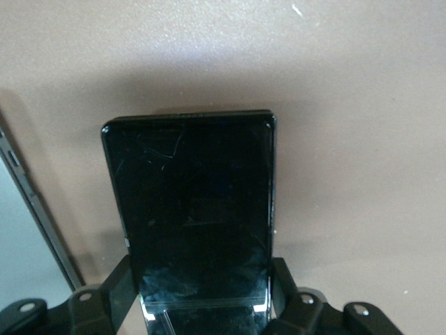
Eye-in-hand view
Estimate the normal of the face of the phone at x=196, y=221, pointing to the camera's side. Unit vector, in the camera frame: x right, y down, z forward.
[0.00, 0.36, -0.93]

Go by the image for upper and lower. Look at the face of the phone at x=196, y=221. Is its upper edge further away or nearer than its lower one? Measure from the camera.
nearer

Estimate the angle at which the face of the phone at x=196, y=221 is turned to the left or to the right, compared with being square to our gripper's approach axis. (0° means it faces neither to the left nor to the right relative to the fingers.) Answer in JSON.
{"direction": "none", "degrees": 0}

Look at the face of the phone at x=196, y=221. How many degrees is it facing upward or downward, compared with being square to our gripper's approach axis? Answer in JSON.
{"direction": "down", "degrees": 14}

